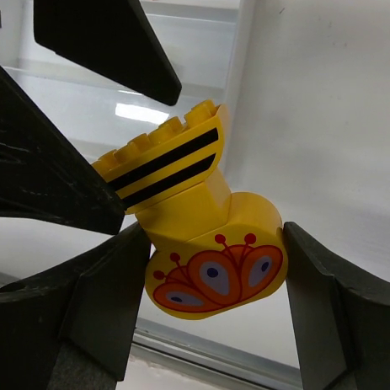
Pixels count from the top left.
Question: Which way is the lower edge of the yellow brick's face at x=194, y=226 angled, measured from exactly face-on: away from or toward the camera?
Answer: away

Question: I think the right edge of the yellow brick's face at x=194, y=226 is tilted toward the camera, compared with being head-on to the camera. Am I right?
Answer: yes

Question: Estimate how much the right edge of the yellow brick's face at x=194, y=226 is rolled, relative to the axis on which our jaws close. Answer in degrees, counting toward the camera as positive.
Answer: 3

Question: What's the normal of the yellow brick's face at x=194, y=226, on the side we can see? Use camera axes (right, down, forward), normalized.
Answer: x=-0.15, y=0.37, z=-0.92

